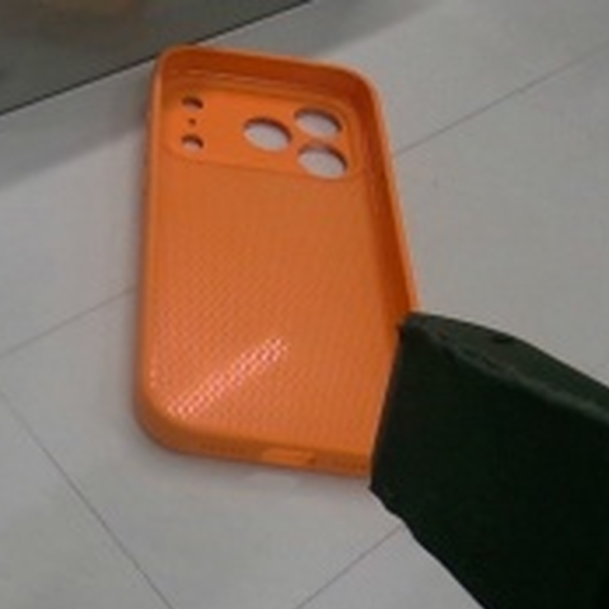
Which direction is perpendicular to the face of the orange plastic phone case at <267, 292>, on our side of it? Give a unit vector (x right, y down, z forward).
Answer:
[0.37, -0.63, -0.68]
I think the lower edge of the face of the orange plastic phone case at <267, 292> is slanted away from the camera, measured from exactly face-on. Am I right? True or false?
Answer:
false
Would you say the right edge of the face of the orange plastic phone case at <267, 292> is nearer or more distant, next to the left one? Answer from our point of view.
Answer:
more distant
